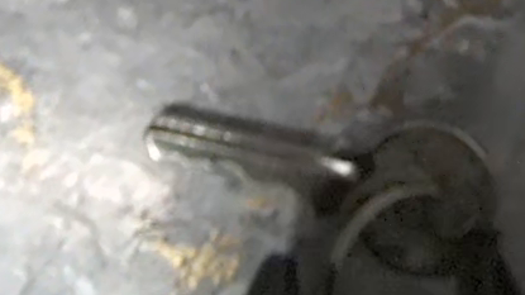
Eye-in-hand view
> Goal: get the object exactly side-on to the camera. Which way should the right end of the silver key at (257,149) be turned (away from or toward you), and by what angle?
turn it 4° away from me
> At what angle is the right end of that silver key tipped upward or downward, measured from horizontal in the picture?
15° down
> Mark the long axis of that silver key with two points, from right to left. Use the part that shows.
(364,176) and (149,121)
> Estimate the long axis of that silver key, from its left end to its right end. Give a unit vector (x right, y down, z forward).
x=0.97, y=0.25, z=-0.07
